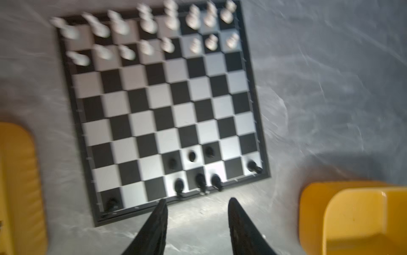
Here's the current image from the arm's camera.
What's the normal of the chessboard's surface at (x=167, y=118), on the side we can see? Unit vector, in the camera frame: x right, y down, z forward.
x=0.17, y=0.02, z=-0.99

